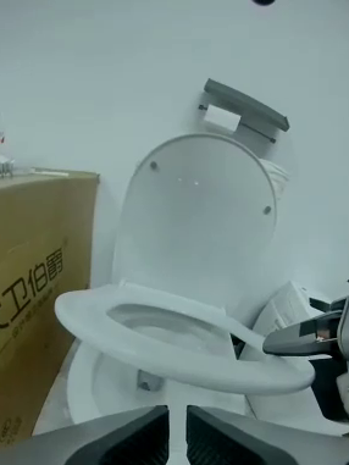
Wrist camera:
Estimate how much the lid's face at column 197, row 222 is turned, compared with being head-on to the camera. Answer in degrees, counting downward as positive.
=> 5
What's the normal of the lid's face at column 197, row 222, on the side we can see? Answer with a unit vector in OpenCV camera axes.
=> (-0.01, 0.13, -0.99)
